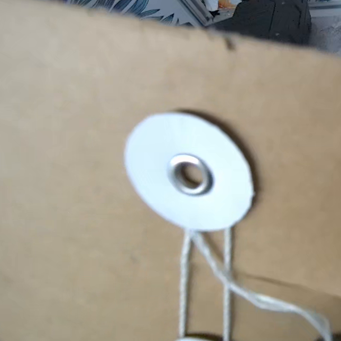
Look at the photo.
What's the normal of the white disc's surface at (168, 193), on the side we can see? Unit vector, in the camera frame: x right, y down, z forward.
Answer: [-0.52, 0.48, -0.71]
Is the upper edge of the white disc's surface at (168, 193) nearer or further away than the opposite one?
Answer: nearer
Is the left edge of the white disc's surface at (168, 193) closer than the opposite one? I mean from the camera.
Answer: no
